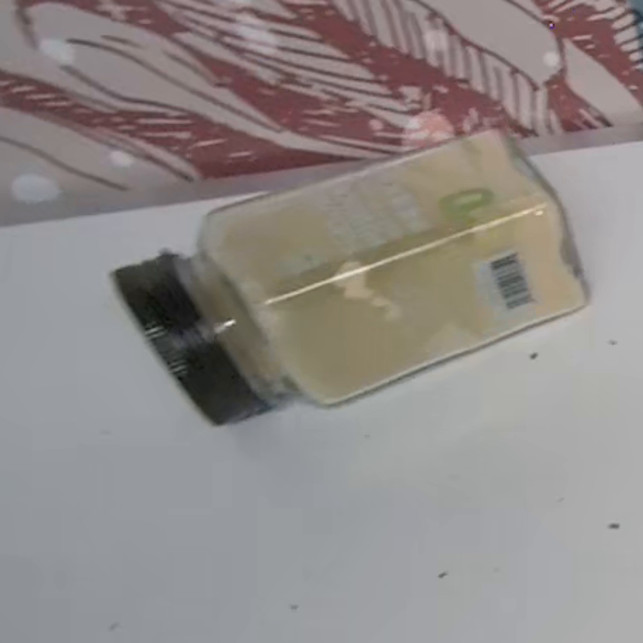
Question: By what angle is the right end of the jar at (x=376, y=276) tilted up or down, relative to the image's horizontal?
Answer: 22° up.

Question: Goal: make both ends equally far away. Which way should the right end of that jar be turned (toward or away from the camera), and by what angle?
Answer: Turn it 3° toward the camera.

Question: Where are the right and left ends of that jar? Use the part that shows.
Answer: (x=558, y=201) and (x=163, y=362)

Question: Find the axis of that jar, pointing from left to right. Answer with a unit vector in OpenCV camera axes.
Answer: [0.88, -0.48, 0.01]

